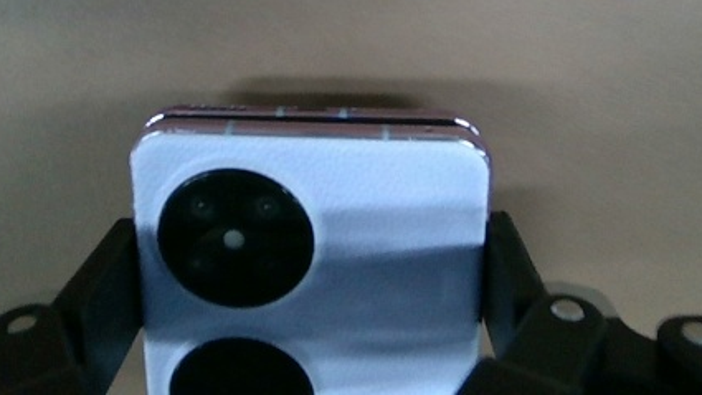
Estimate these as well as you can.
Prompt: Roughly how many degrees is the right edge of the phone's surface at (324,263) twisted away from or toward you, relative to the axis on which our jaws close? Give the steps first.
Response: Normal (right, down, forward): (0.01, 0.44, -0.90)
Line between the fingertips: (1.00, -0.01, 0.00)
Result: Away from me by 1 degree

